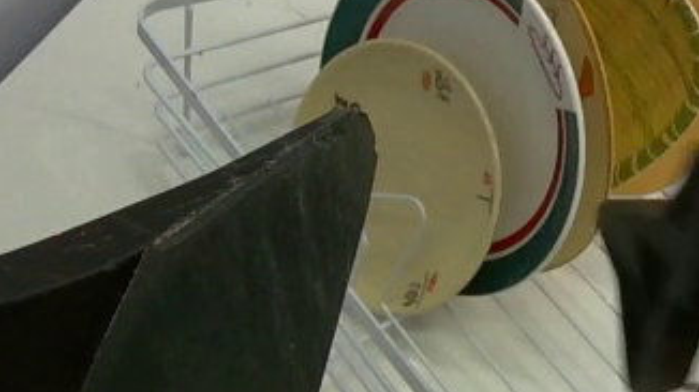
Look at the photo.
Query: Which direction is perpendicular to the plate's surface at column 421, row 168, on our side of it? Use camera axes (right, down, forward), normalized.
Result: x=-0.71, y=0.11, z=-0.70
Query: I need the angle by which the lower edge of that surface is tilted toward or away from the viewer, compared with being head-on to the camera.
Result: 7° away
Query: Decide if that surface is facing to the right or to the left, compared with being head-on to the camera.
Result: left
